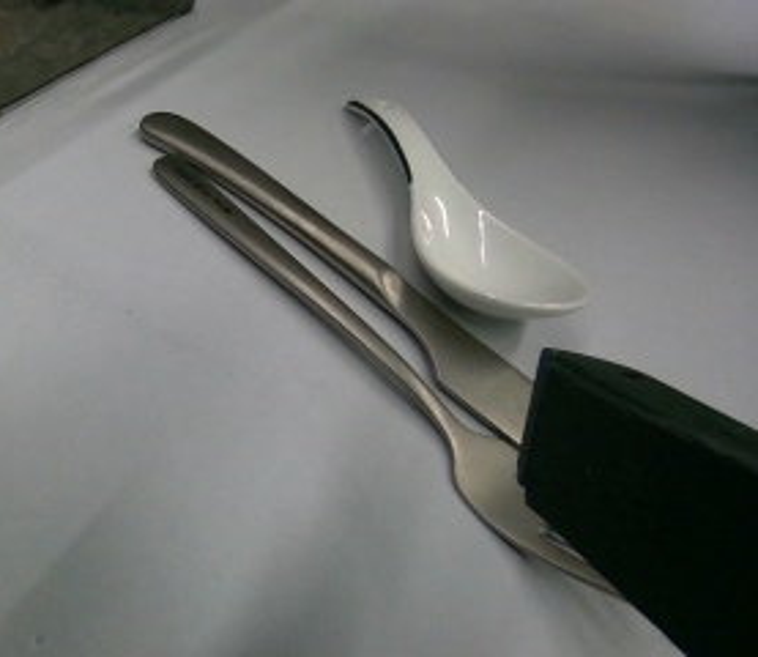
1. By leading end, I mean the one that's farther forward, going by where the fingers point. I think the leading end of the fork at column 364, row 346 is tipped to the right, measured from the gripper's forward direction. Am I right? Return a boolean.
false
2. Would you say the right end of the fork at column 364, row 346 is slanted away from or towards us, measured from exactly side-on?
towards
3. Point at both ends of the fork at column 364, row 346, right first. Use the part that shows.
column 611, row 594 and column 166, row 149
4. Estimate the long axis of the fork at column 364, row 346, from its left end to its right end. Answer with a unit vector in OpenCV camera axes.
[0.67, 0.68, -0.28]
